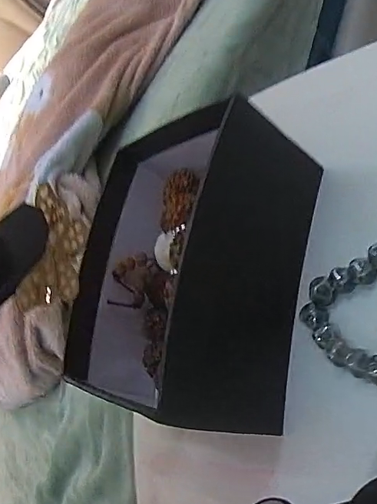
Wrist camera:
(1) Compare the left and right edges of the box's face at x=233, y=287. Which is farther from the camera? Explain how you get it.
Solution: Normal (right, down, forward): (0.55, -0.05, -0.83)
Result: the right edge
